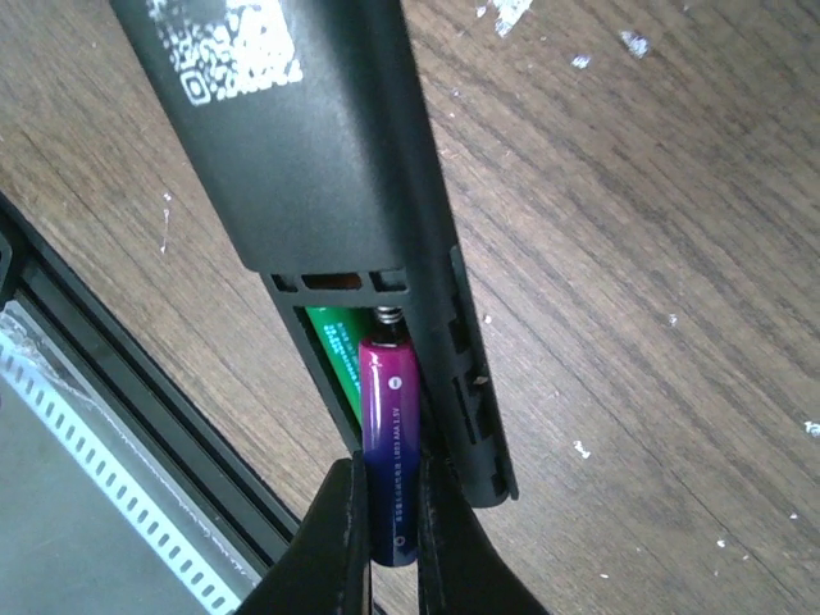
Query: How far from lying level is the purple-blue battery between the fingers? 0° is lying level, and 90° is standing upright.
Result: 3°.
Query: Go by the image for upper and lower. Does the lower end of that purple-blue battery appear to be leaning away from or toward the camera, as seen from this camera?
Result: Away from the camera.
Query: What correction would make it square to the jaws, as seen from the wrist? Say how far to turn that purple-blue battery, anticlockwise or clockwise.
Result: 0°.
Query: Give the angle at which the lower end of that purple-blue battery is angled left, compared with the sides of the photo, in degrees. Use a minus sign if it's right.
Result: -1
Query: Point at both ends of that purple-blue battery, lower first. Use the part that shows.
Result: column 393, row 565 and column 389, row 336
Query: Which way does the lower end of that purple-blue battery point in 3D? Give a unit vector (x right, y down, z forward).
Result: x=0.01, y=0.97, z=0.23
